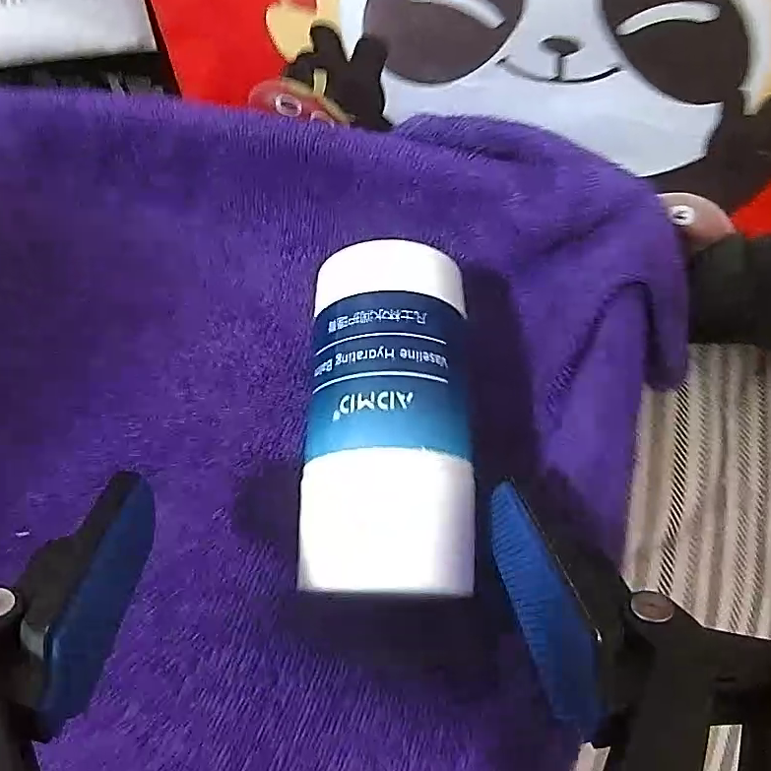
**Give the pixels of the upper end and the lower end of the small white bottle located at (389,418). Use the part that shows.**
(387,239) and (386,596)

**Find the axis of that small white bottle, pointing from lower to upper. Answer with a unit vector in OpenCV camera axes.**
[0.00, -0.92, 0.40]

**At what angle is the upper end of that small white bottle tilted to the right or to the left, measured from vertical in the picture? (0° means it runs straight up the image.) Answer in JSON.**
{"direction": "none", "degrees": 0}

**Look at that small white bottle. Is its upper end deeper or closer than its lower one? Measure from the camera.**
deeper

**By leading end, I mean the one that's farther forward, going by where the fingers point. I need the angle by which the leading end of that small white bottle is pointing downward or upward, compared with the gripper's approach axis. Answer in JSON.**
{"direction": "up", "degrees": 46}

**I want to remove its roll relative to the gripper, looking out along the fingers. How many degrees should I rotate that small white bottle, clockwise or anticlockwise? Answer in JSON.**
{"turn": "anticlockwise", "degrees": 3}

